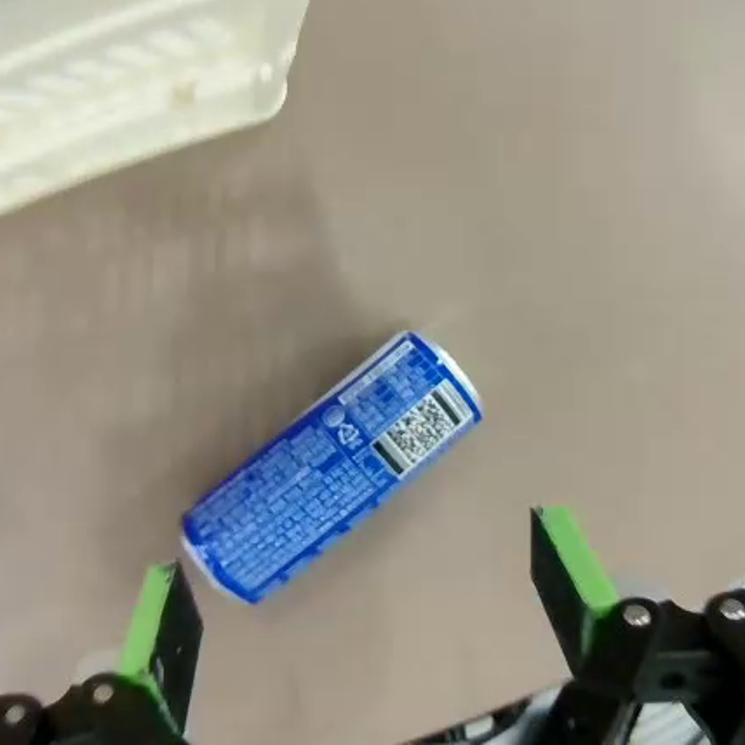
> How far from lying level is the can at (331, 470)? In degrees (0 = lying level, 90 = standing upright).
0°
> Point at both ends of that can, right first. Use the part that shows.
(454, 361) and (204, 575)
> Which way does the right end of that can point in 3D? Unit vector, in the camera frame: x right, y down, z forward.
[0.75, -0.65, 0.09]
